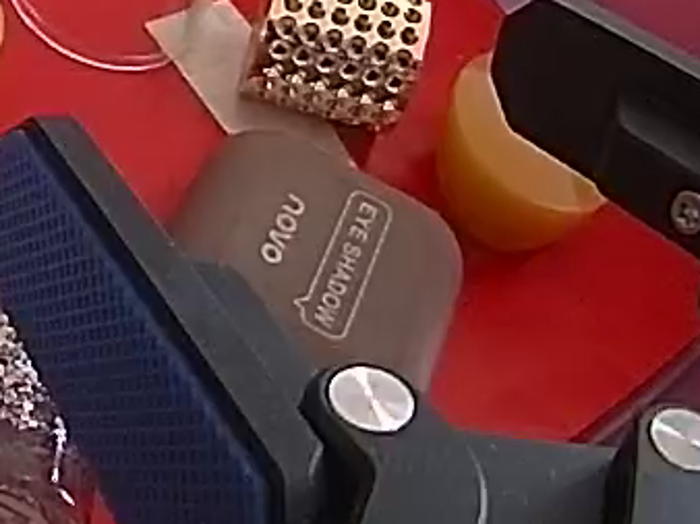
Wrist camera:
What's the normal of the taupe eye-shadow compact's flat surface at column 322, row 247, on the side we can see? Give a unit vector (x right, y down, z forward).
x=0.47, y=-0.59, z=-0.66
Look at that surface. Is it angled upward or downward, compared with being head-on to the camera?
Up.
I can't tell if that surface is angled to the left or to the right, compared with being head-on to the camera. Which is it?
Right.
